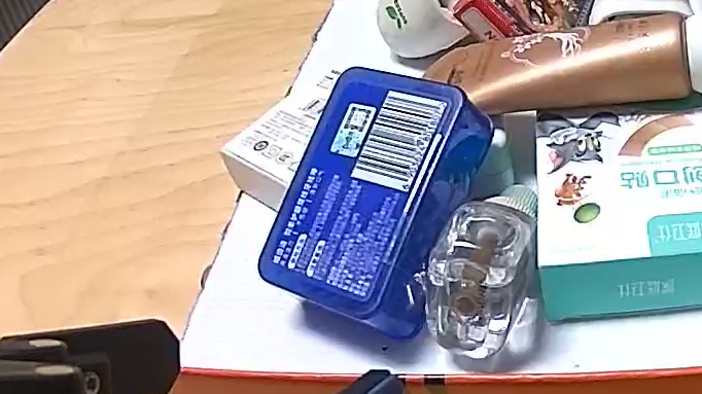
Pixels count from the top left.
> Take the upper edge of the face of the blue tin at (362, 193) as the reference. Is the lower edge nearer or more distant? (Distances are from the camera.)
nearer
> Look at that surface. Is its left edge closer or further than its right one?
further
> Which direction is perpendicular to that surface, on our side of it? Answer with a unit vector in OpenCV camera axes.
x=-0.44, y=-0.37, z=-0.82
